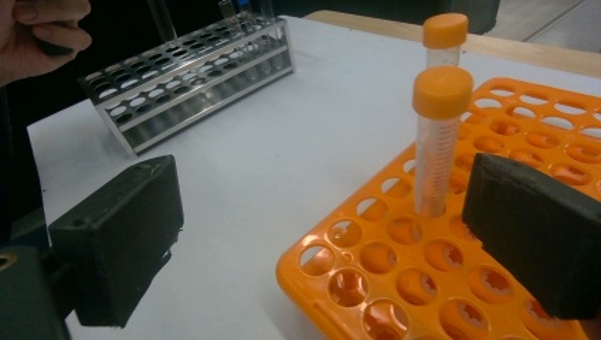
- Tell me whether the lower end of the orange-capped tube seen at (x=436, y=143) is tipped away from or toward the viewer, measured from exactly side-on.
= away
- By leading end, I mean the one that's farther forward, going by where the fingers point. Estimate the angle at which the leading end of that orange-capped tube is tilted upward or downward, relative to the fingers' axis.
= down by 59 deg
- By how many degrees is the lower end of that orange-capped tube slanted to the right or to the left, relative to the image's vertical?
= left by 7 deg
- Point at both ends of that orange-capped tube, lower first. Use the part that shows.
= (x=427, y=217) and (x=445, y=65)
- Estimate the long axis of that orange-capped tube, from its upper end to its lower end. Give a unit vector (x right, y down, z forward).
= (0.24, 0.64, 0.73)
